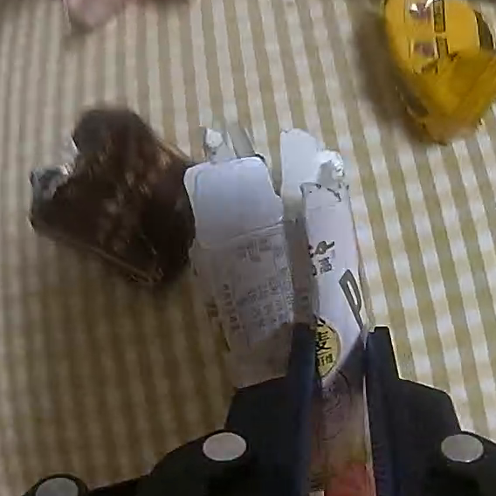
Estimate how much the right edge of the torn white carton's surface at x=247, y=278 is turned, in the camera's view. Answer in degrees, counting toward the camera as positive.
11
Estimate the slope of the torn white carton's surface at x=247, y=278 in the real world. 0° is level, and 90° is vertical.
16°
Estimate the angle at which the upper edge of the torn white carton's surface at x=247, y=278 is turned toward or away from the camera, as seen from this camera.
Toward by 8°
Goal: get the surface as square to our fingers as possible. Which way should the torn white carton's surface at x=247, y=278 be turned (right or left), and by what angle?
Turn it right by 2°
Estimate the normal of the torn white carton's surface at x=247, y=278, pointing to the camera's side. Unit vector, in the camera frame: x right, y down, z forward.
(-0.19, 0.08, -0.98)
